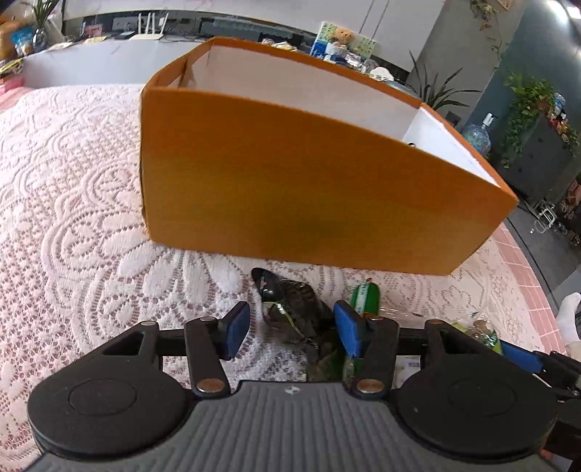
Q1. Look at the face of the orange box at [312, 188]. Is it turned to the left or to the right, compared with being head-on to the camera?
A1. to the right

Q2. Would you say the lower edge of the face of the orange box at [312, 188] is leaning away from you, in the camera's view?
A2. yes

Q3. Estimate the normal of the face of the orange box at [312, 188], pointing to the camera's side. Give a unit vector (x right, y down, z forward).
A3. (0.08, 0.75, -0.65)

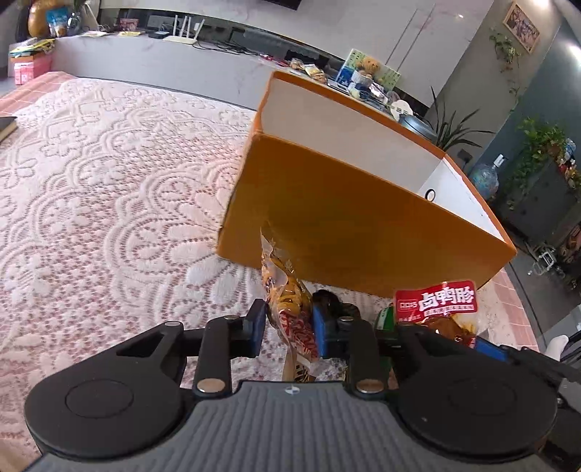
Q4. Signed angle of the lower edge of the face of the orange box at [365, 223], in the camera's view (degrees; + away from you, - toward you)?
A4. 44

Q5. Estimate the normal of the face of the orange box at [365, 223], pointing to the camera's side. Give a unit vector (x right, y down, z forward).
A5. (-0.01, 0.71, -0.70)

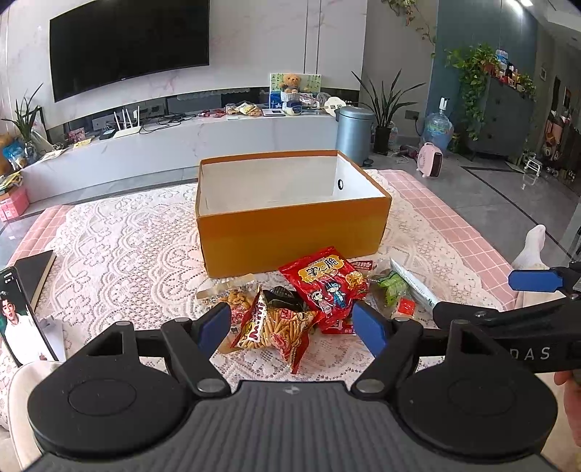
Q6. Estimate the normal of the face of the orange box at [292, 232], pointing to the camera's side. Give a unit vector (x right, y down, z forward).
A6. (0.25, 0.60, -0.76)

